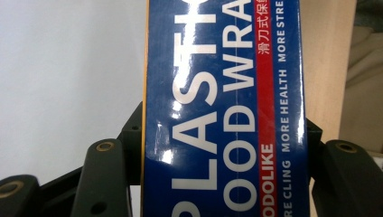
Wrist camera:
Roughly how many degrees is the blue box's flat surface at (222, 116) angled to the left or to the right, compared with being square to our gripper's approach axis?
5° left

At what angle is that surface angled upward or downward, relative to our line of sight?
4° up

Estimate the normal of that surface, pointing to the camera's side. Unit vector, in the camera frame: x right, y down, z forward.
[-0.08, -0.11, -0.99]

